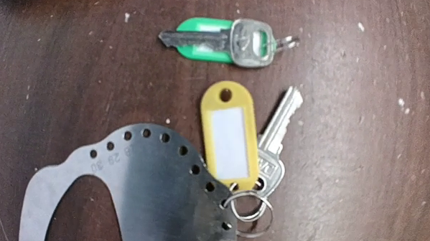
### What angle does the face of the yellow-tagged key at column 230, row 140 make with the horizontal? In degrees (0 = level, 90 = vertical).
6°

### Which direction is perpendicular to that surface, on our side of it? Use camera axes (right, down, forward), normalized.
(-0.05, -0.09, -1.00)

